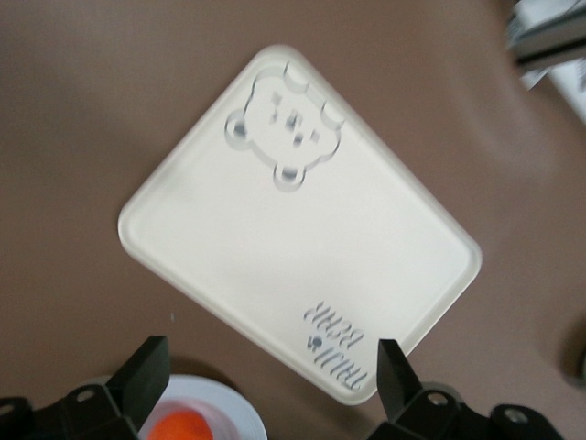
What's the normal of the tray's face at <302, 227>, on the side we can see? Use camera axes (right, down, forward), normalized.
(0.21, 0.16, -0.96)

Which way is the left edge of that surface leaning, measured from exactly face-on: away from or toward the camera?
Toward

